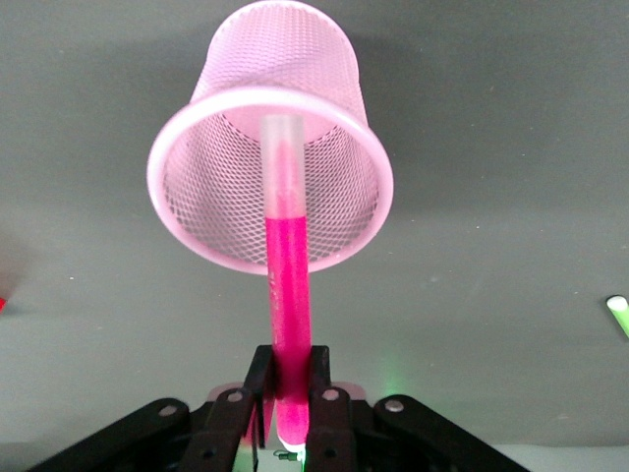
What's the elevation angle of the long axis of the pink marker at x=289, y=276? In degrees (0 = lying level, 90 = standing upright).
37°.
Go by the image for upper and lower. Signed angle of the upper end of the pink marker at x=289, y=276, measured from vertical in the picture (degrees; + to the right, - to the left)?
-2
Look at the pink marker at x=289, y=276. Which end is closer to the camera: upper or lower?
Upper.
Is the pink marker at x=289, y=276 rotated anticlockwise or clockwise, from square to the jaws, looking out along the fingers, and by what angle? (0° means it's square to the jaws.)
0°.
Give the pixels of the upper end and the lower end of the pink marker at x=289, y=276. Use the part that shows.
x=283, y=115 and x=296, y=451
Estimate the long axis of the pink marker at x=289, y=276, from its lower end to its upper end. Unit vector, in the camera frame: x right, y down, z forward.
(-0.02, -0.98, -0.18)
